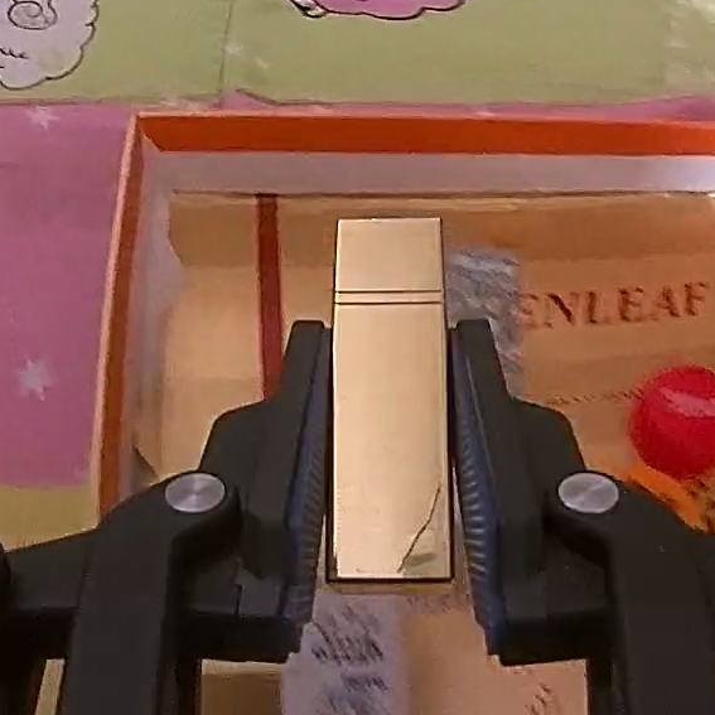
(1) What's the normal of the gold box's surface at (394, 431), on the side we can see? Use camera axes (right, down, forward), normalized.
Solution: x=-0.01, y=-0.38, z=-0.93
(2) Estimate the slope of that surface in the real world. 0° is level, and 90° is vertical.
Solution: 9°
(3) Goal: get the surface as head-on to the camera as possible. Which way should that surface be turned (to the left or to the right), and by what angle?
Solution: turn it 2° left
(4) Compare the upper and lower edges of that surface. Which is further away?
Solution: upper
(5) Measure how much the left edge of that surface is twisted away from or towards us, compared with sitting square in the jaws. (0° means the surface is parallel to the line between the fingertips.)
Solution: 1° towards
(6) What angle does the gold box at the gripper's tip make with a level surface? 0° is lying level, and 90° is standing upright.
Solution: 5°
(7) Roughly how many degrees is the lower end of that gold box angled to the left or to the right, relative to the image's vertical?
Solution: 3° right
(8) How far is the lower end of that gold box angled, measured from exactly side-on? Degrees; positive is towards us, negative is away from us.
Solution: 21
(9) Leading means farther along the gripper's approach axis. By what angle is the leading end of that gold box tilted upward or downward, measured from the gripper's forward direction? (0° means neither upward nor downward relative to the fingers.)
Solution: 36° up
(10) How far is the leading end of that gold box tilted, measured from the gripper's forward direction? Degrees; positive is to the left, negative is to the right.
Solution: 3
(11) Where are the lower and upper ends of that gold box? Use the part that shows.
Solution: (398, 584) and (380, 218)
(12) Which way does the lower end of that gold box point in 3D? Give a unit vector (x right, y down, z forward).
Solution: x=0.02, y=0.92, z=-0.39
